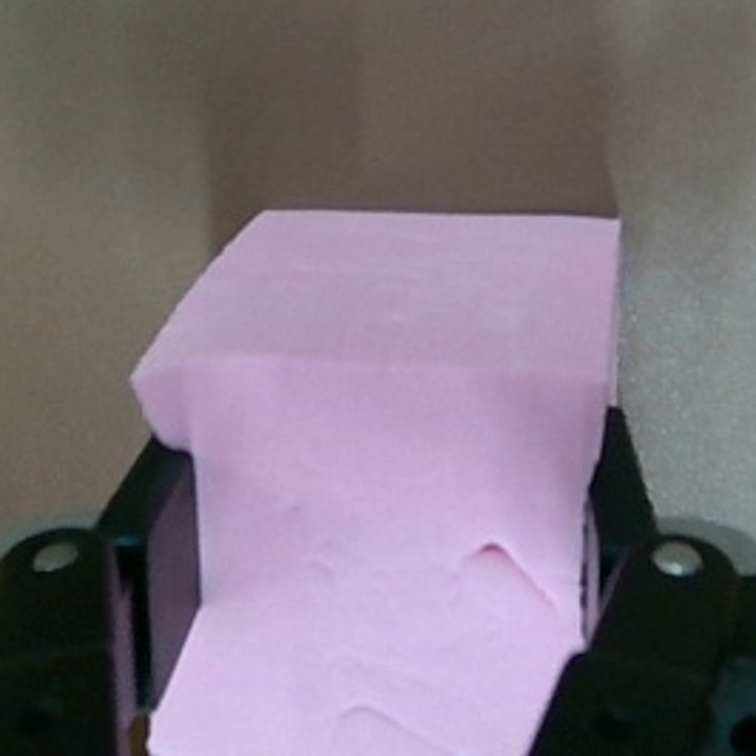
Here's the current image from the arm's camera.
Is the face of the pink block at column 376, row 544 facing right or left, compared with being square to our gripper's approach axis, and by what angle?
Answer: Left by 5°
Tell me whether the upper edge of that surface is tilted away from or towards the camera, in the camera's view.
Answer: Towards the camera
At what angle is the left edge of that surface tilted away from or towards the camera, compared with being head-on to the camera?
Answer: Away from the camera by 10°
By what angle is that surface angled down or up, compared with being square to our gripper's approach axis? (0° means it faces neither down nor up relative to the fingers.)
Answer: Down by 6°
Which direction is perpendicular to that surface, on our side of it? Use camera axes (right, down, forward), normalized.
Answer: x=-0.15, y=0.44, z=-0.88
